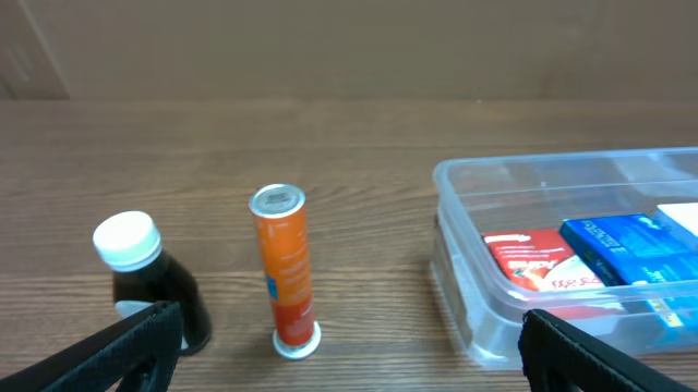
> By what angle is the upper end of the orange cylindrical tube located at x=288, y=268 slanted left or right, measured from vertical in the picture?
Left by 8°.
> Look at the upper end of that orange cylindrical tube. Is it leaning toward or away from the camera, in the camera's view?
Toward the camera.
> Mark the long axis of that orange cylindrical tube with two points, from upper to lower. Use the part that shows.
x=275, y=184 and x=301, y=358
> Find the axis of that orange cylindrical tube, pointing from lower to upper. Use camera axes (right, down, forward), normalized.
x=0.01, y=-0.80, z=-0.60
